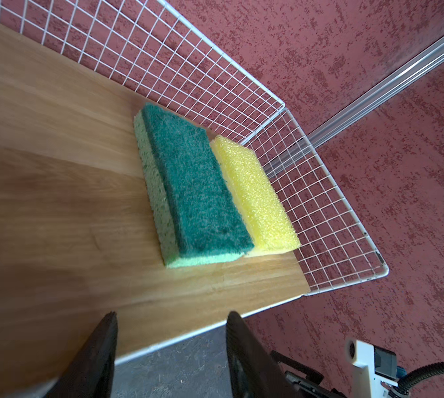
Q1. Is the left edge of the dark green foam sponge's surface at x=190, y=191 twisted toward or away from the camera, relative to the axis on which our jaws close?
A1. Toward the camera.

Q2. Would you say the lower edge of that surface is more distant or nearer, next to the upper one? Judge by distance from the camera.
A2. Nearer.

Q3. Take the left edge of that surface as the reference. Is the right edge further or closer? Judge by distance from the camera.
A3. Further.

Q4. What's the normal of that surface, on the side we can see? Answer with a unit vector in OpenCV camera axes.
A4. (0.72, -0.48, -0.50)

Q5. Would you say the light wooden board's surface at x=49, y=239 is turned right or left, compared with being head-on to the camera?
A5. Right.

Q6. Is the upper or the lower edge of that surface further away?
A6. The upper edge.

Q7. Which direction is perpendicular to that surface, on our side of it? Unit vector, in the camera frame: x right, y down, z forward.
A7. (0.73, -0.49, -0.48)

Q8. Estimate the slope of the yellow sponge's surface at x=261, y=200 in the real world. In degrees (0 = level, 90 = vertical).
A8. 2°.

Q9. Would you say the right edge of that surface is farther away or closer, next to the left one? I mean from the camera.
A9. Farther away.

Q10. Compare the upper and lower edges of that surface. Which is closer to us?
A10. The lower edge.

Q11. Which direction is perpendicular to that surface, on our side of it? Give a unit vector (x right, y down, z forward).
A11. (0.71, -0.49, -0.50)

